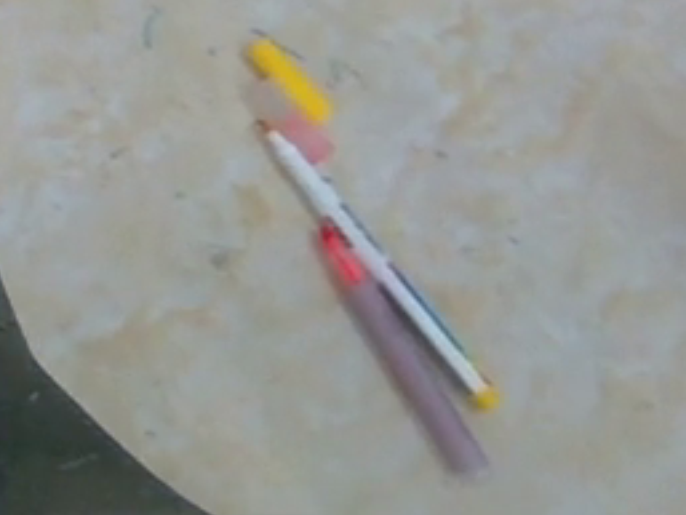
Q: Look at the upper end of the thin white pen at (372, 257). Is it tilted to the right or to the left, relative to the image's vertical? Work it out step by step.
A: Ends: upper (260, 121); lower (494, 404)
Result: Left
